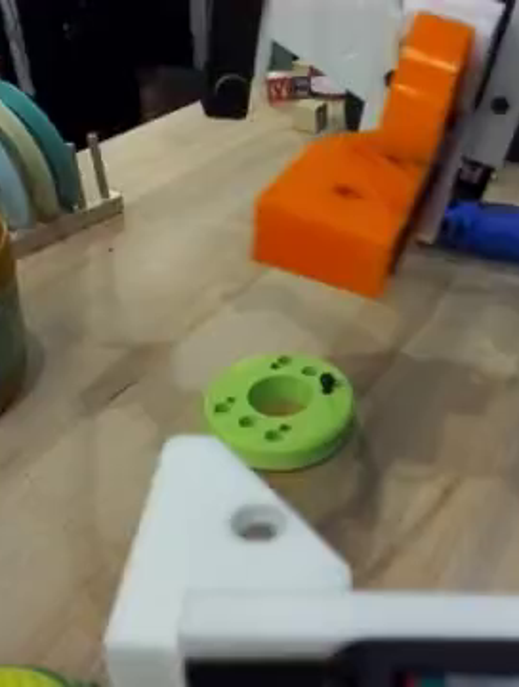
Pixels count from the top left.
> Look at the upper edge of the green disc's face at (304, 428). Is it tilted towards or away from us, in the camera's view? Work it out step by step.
Normal (right, down, forward): [-0.07, -0.80, -0.60]
Result: away
